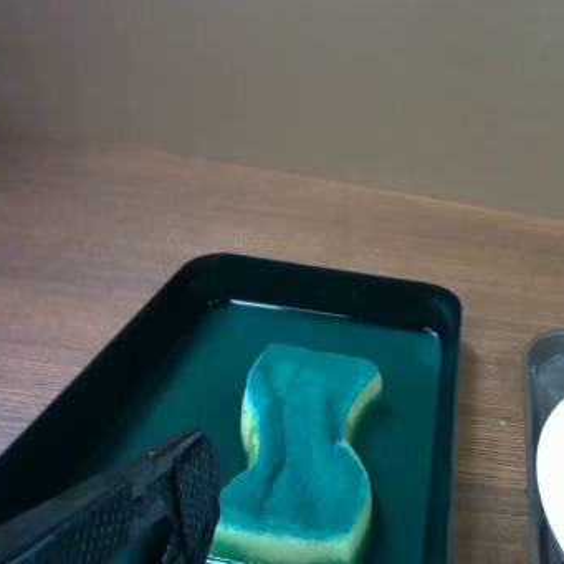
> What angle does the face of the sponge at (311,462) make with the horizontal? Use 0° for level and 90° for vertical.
2 degrees.
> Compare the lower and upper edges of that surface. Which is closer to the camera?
The lower edge.
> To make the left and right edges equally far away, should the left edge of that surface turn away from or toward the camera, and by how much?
0 degrees.
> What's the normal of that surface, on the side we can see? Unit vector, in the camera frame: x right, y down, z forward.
(0.00, -0.83, -0.56)
